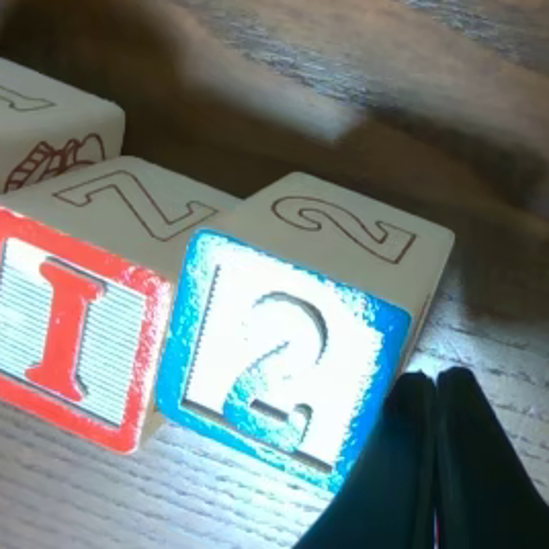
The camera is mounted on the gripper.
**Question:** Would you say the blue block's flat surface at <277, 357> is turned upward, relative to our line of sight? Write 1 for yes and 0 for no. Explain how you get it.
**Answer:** Normal (right, down, forward): [-0.38, 0.35, -0.86]
Result: 0

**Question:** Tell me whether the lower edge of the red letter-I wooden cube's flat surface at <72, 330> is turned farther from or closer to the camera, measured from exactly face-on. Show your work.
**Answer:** Normal (right, down, forward): [-0.38, 0.38, -0.84]
Result: farther from the camera

